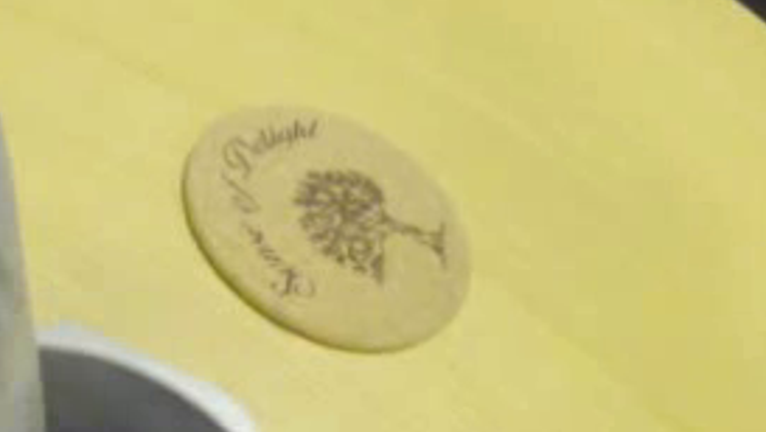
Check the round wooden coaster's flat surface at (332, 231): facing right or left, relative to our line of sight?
Right
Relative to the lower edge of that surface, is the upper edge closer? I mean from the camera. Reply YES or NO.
NO
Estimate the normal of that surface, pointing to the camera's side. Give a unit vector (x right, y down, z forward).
[0.45, -0.56, -0.70]
